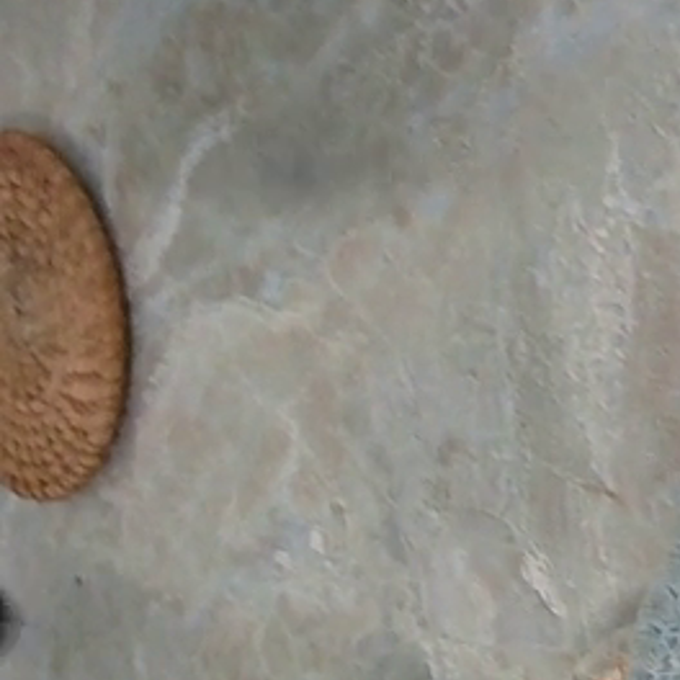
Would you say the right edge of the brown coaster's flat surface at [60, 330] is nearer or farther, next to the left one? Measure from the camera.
nearer
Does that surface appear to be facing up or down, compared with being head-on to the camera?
down
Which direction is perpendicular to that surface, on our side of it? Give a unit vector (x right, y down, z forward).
x=-0.82, y=0.09, z=-0.57
